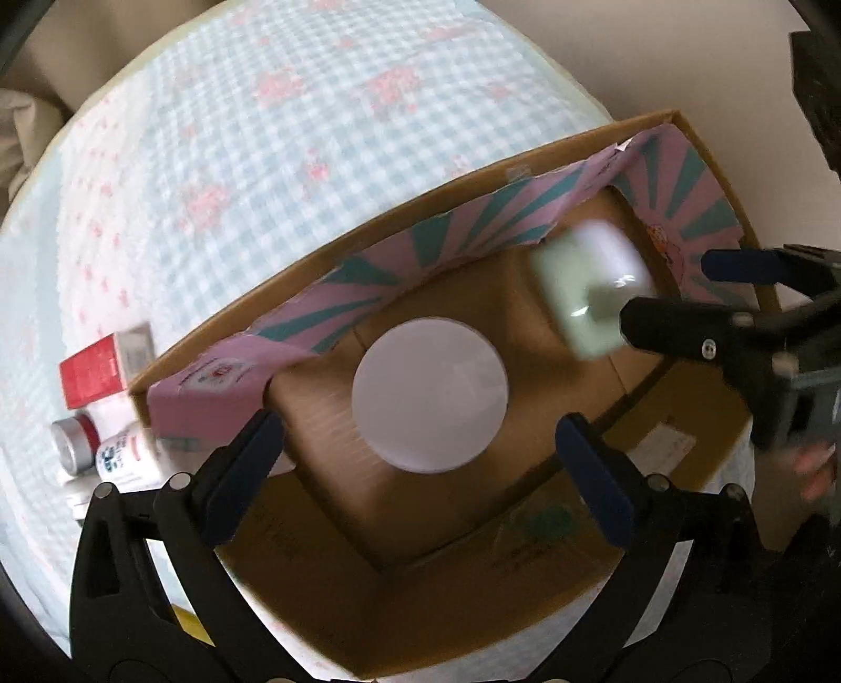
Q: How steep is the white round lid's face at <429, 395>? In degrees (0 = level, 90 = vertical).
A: 1 degree
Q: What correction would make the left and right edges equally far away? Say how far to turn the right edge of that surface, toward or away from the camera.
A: Turn it toward the camera by 5 degrees
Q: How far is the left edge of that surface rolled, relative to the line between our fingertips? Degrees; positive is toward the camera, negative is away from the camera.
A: 3
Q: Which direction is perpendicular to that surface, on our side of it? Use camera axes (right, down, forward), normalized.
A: (0.06, -0.06, -1.00)
